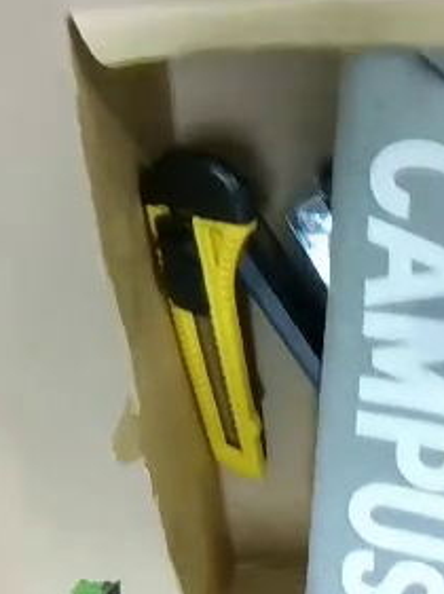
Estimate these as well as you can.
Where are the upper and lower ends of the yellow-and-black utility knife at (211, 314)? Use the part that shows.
(184, 147) and (241, 480)
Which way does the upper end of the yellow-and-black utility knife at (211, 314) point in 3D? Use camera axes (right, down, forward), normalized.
x=-0.12, y=-0.79, z=-0.59
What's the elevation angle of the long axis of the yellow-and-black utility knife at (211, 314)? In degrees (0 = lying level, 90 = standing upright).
14 degrees.
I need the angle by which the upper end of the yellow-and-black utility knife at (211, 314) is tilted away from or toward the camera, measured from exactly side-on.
Toward by 40 degrees.
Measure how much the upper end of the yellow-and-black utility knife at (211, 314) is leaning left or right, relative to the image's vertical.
Left by 10 degrees.
